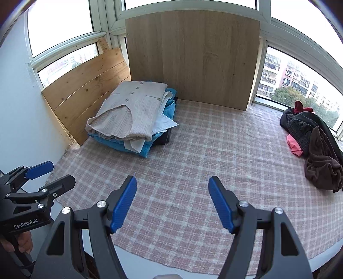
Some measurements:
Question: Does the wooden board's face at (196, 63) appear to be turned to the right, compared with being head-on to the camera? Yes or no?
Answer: no

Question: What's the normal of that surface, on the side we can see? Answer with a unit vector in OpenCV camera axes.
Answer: [-0.33, 0.61, -0.72]

